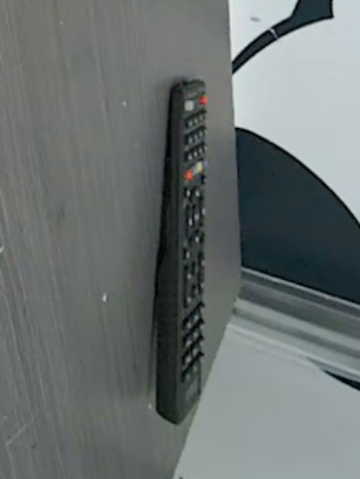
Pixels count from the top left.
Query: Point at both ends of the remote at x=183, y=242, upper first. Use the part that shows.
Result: x=188, y=79 and x=177, y=423
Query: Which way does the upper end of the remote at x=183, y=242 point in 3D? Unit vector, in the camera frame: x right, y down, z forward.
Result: (0.08, -0.96, -0.28)
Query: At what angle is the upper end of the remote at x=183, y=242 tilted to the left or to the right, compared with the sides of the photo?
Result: right by 2 degrees
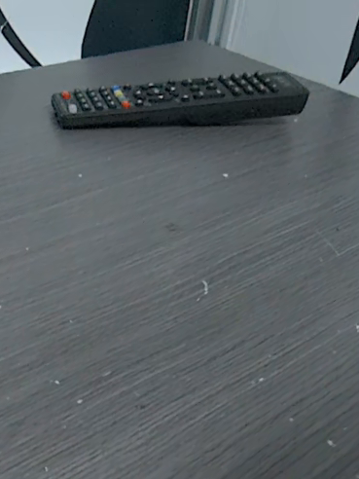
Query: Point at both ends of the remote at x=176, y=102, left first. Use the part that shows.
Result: x=52, y=112 and x=308, y=92
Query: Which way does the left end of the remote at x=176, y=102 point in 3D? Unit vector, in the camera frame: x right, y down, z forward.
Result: (-0.95, 0.05, -0.31)
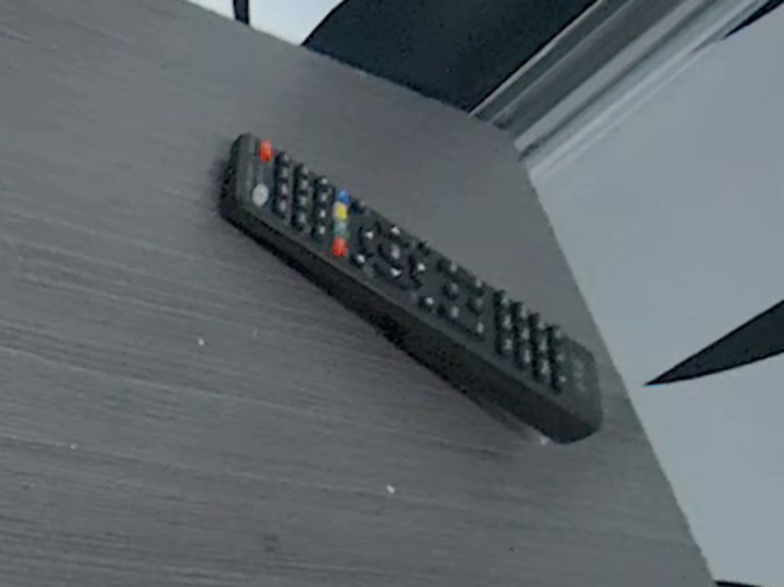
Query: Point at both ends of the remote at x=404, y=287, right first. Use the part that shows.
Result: x=603, y=422 and x=219, y=161
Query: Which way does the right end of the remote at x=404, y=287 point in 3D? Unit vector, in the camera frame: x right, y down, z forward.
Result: (0.71, 0.56, 0.42)
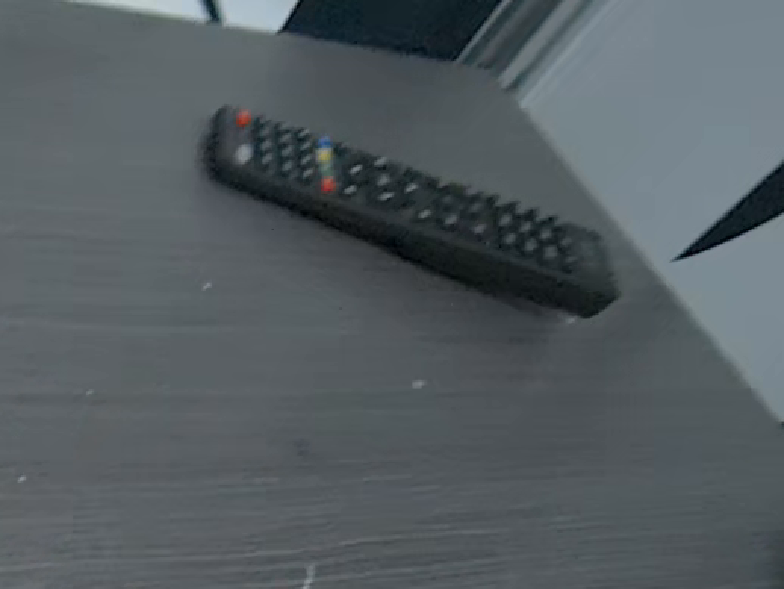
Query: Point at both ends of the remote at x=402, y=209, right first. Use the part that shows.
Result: x=619, y=293 and x=207, y=133
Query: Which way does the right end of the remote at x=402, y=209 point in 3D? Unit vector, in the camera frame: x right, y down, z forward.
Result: (0.83, 0.42, 0.37)
